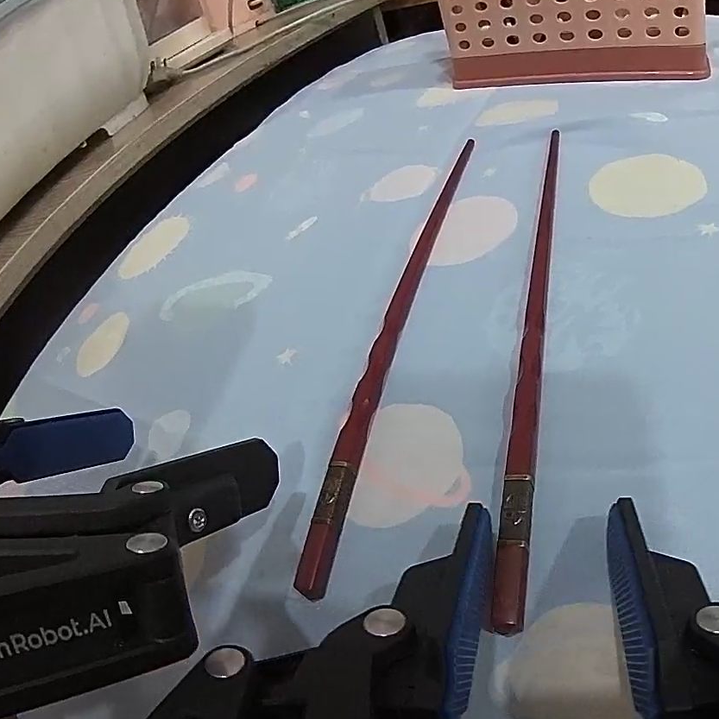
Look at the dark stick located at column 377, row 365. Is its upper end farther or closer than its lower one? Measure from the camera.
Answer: farther
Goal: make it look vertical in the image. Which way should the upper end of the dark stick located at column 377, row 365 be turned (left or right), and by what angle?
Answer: turn it left by 20 degrees
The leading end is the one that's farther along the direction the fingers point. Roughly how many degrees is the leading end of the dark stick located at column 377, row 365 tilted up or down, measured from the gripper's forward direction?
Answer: up by 37 degrees
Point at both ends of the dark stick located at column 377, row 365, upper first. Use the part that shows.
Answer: column 471, row 140 and column 307, row 598
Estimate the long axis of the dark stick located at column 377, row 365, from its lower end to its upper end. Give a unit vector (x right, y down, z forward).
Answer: (0.30, -0.75, 0.59)
